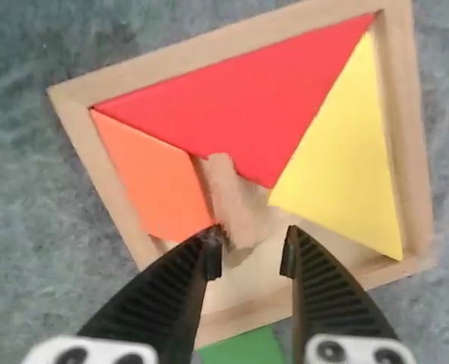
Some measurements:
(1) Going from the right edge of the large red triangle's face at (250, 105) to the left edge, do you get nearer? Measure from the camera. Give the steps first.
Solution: Normal (right, down, forward): x=0.10, y=0.35, z=-0.93
Result: yes
